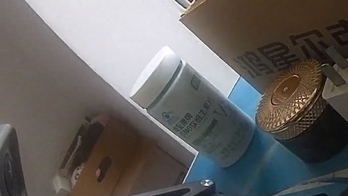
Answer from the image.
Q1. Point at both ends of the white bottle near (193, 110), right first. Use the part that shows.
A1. (243, 153) and (146, 65)

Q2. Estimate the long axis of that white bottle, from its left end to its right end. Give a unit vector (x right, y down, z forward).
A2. x=0.74, y=0.64, z=0.22

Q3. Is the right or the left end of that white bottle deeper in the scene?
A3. right

